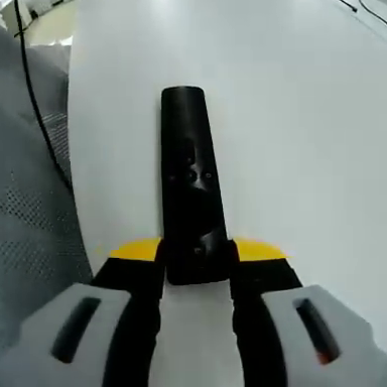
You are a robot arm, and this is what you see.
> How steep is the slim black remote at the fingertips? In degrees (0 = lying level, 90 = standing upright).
3°
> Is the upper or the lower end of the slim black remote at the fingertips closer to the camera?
The lower end
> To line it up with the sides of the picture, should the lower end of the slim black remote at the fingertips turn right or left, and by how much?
Turn it 4° left
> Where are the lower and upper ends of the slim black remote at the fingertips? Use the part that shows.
[198, 283] and [184, 86]
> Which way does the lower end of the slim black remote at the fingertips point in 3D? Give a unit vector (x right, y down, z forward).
[0.07, 0.96, -0.27]
